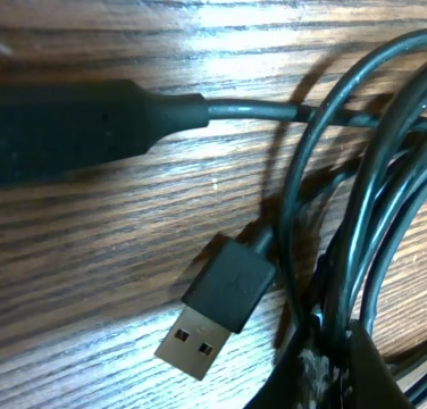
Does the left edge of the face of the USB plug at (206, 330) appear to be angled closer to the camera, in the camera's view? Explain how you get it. Normal (right, down, forward): (-0.18, 0.00, -0.98)
Result: no
